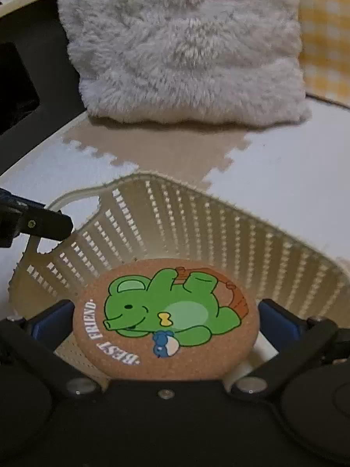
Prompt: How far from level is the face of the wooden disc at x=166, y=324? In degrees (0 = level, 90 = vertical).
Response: 21°

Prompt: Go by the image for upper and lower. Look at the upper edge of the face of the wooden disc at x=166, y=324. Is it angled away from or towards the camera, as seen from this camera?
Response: Away

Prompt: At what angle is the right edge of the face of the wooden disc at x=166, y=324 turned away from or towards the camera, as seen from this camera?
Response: 0°

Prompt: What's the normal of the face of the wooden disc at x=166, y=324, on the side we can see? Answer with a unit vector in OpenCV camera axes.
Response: (0.02, -0.82, -0.58)

